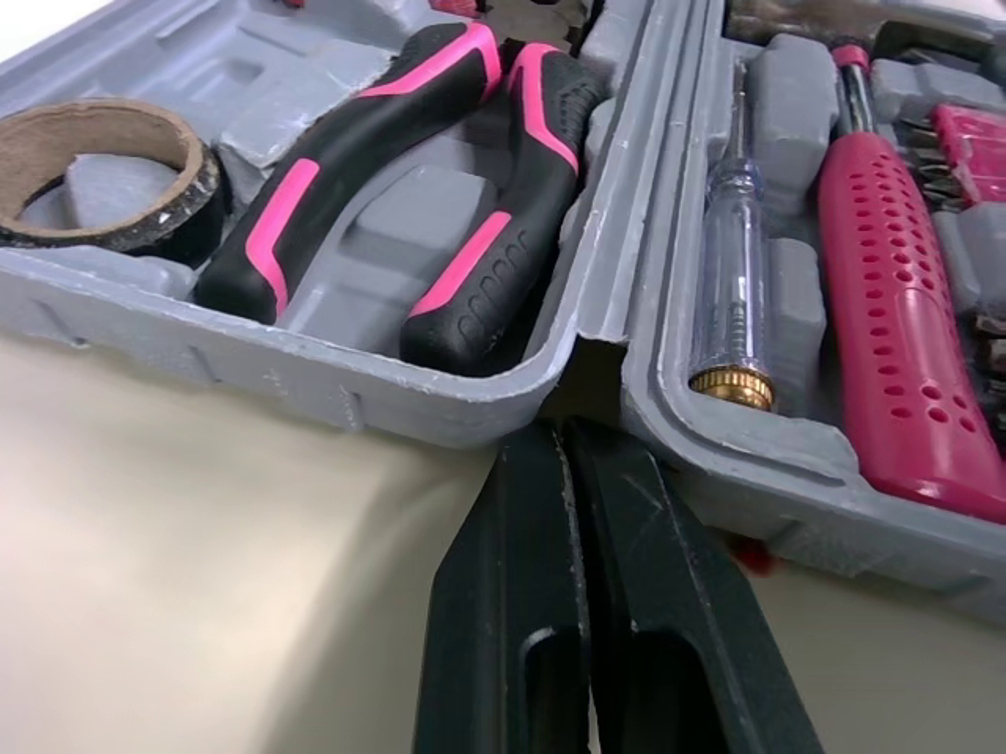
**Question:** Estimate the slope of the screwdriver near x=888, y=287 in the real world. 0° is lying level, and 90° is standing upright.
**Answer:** 6 deg

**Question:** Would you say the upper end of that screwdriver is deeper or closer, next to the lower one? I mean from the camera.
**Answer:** Deeper

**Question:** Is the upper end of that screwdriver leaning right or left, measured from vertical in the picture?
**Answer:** Left

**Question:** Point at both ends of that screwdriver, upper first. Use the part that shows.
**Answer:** x=838, y=48 and x=937, y=525

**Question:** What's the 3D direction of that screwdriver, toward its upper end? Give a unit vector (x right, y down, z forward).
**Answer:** x=0.26, y=-0.74, z=0.62

